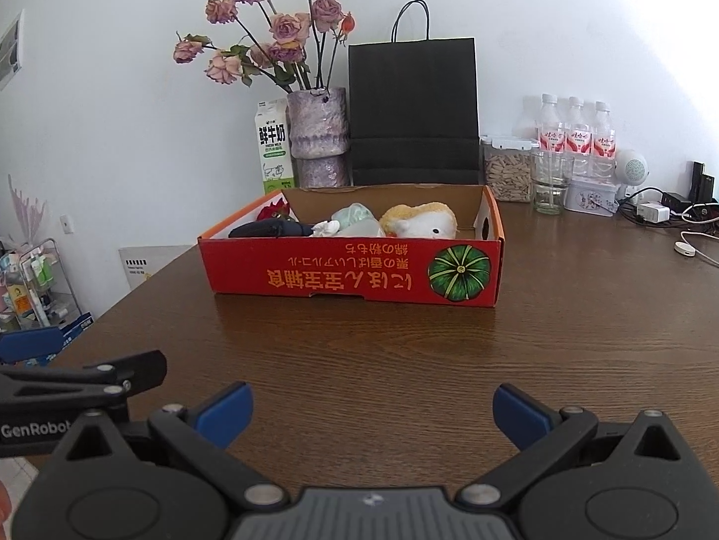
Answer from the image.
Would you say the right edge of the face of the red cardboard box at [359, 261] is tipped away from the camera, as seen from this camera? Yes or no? No.
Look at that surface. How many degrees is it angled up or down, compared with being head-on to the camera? 29 degrees down.
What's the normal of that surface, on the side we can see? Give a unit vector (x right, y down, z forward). (-0.23, 0.49, -0.84)
